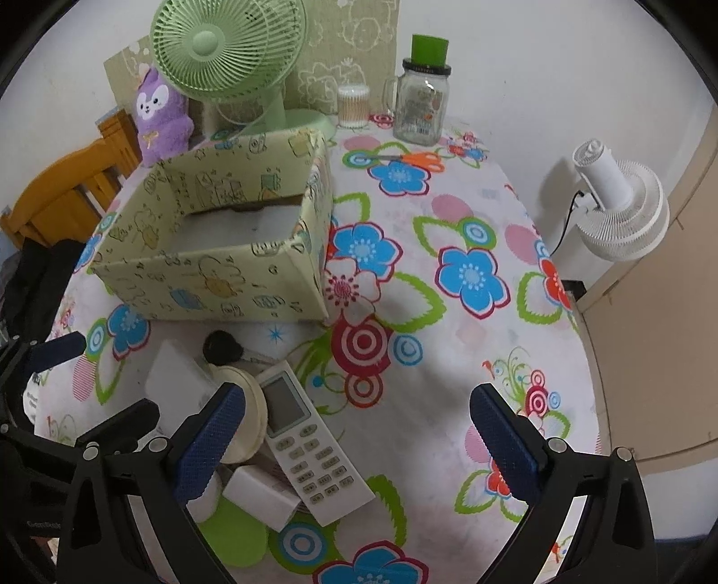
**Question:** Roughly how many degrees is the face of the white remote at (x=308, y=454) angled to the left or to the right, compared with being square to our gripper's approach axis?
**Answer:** 1 degree to the left

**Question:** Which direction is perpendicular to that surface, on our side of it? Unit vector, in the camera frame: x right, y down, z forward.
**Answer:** [0.00, -0.53, -0.85]

